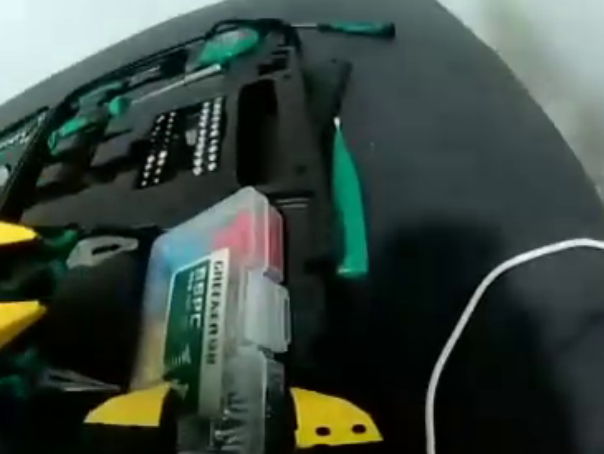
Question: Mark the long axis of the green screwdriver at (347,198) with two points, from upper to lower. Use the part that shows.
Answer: (334,118) and (357,278)

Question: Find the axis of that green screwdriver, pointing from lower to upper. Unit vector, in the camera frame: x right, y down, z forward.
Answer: [-0.01, -0.79, 0.62]

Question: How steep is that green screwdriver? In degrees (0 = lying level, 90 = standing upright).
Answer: 3°.

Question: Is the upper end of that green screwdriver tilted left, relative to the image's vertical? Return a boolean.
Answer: True

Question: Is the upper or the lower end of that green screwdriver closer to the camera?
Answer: The lower end.

